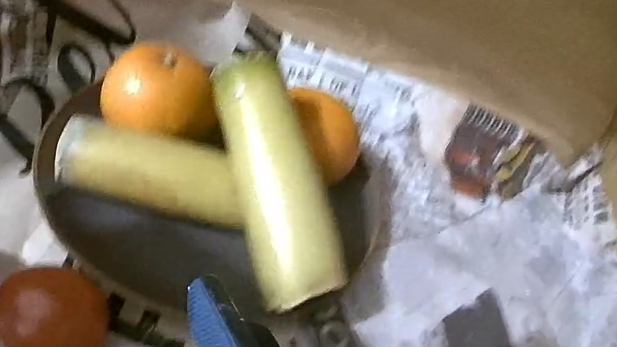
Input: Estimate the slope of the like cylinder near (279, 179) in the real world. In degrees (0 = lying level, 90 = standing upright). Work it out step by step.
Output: Ends: lower (306, 306); upper (241, 55)
Axis, upper to lower (right, down, forward): x=0.27, y=0.93, z=-0.26
Up: x=0.32, y=-0.70, z=-0.64
Result: 23°
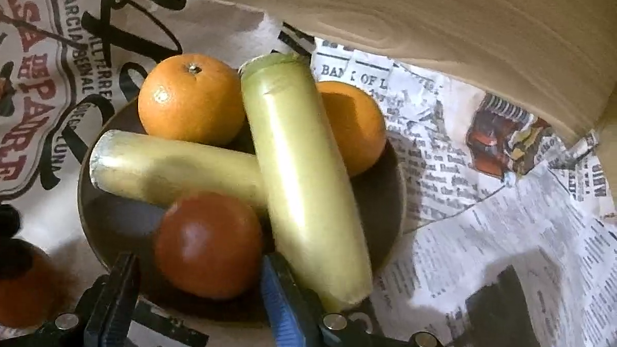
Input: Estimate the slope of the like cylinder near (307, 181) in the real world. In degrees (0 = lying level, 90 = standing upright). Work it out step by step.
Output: Ends: lower (344, 309); upper (257, 57)
Axis, upper to lower (right, down, forward): x=0.33, y=0.91, z=-0.24
Up: x=0.16, y=-0.65, z=-0.74
Result: 21°
